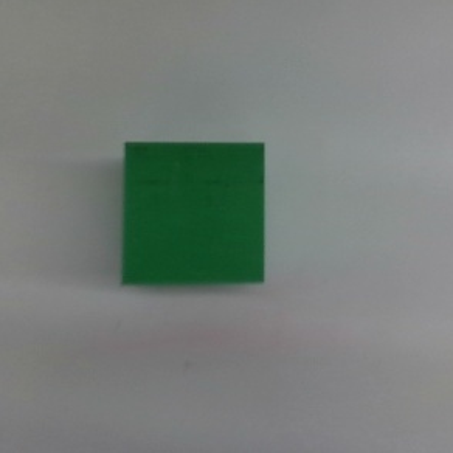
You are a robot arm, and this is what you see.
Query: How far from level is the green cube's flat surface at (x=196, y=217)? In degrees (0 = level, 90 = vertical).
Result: 7°.
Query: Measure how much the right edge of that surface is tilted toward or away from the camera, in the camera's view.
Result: 1° away.
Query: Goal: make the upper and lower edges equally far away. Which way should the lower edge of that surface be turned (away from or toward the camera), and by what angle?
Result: Turn it 6° toward the camera.
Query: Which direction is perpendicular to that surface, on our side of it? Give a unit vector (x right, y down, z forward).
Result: (0.06, 0.12, -0.99)
